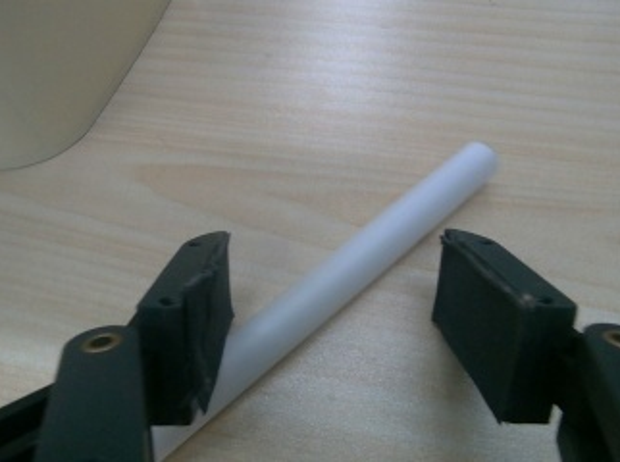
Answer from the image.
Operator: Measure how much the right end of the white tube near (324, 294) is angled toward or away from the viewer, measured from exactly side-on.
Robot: Away from the viewer by 18 degrees.
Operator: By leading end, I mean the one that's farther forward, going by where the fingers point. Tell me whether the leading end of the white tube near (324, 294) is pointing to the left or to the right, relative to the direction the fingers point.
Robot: To the right.
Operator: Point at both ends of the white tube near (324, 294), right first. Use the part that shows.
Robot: (487, 146) and (151, 450)
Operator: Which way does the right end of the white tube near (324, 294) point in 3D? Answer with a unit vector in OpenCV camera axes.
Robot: [0.73, -0.61, 0.32]
